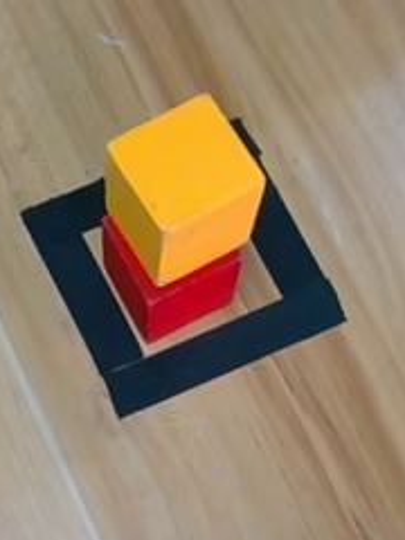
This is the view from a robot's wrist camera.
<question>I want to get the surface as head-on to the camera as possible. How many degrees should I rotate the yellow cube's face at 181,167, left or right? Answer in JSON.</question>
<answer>{"turn": "left", "degrees": 2}</answer>
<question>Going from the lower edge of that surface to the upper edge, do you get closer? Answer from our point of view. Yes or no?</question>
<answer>no</answer>
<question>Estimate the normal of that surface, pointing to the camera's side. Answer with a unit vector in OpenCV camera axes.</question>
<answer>(0.06, -0.45, -0.89)</answer>
